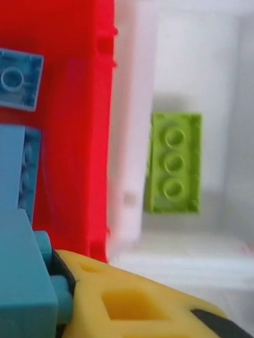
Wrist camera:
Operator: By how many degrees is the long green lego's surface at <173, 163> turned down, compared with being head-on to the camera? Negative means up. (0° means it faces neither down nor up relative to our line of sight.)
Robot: 7
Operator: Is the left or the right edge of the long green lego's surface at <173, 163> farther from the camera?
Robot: the right edge
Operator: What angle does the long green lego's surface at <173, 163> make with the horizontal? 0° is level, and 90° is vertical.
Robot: 2°
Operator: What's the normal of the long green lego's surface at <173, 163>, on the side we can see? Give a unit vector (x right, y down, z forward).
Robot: x=0.49, y=0.11, z=-0.87
